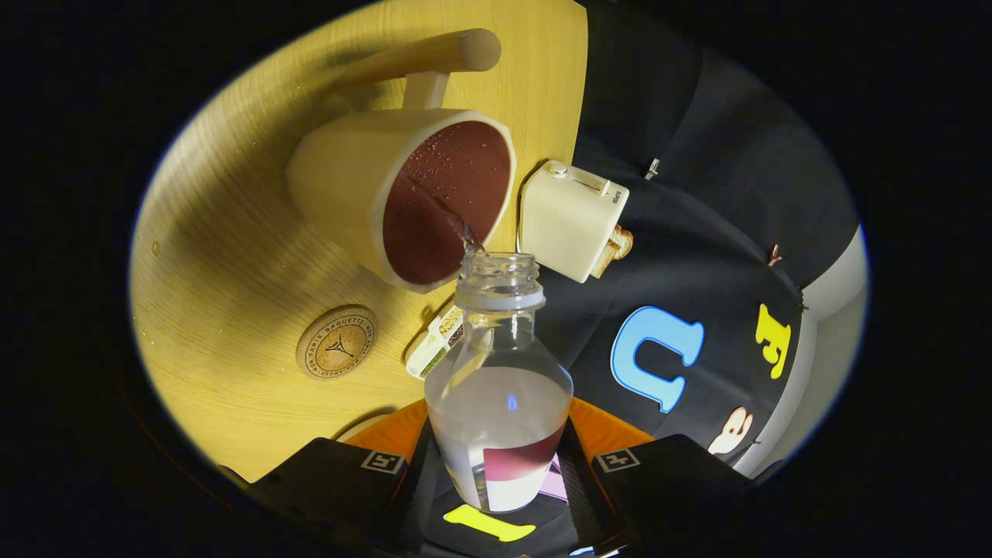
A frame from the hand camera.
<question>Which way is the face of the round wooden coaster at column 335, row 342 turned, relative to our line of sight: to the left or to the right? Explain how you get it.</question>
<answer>Normal (right, down, forward): (0.87, 0.37, -0.32)
Result: right</answer>
